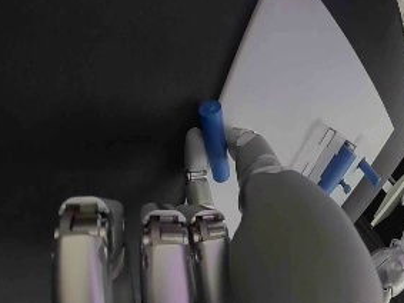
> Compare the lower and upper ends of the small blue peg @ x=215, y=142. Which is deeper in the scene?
The lower end
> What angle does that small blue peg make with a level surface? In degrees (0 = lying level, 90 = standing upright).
5 degrees
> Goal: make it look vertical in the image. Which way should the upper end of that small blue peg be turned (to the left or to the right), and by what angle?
Turn it to the right by 11 degrees
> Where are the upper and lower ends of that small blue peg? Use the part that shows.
x=207, y=101 and x=223, y=182
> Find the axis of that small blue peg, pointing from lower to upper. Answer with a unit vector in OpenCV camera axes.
(-0.23, -0.78, -0.58)
